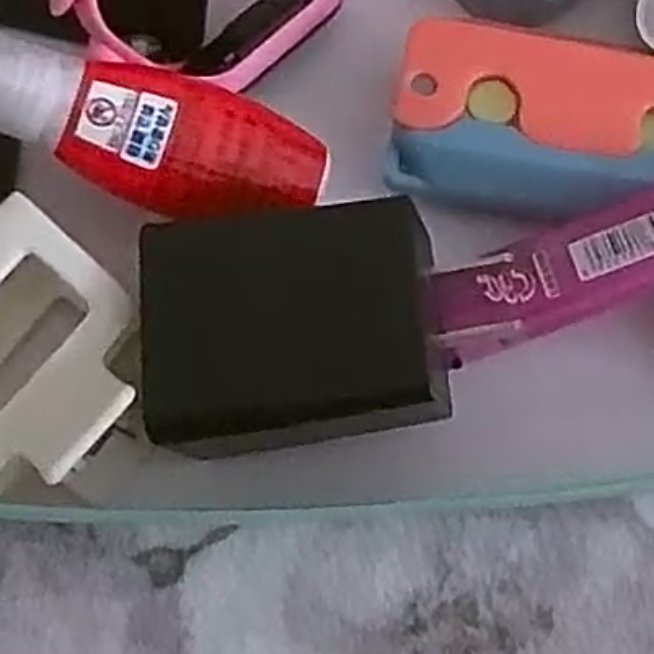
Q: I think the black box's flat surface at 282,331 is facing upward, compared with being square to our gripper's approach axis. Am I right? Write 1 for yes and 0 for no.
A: 1
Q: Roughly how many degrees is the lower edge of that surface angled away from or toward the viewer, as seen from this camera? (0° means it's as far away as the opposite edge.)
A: Toward by 14 degrees
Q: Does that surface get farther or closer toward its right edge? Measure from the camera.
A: Closer
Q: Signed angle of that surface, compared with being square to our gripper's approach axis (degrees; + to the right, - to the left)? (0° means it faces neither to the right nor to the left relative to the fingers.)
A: -13
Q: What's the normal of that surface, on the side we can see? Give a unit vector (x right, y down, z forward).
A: (-0.17, -0.24, -0.96)
